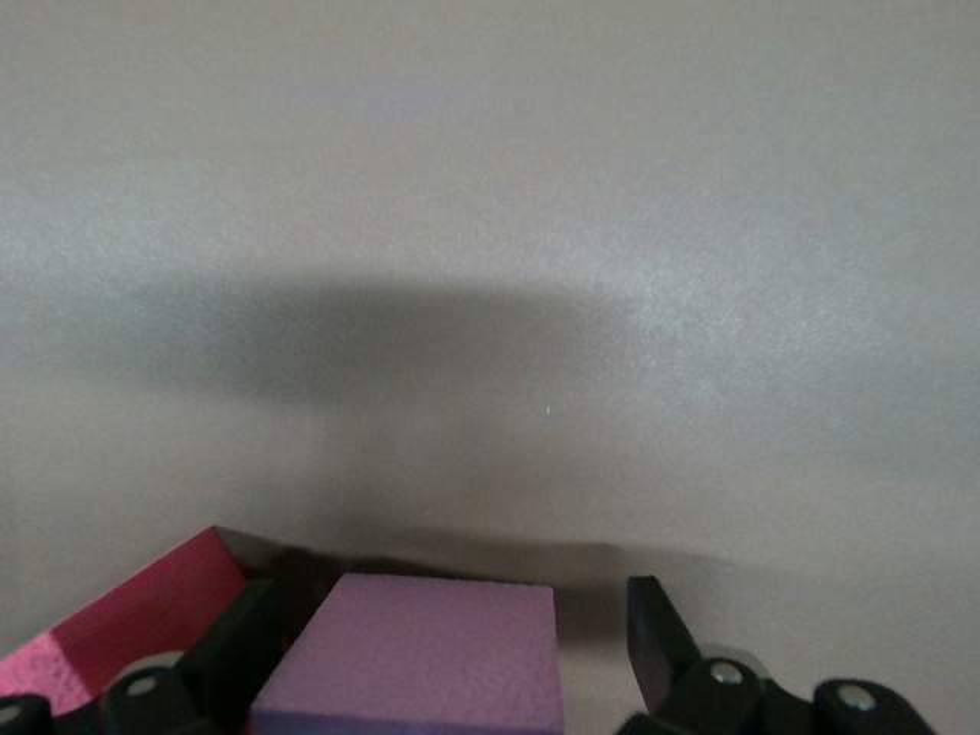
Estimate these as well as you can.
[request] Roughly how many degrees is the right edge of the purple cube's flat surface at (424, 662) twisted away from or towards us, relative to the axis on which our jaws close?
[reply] 3° away.
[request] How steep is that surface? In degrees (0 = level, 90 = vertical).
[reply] 87°.
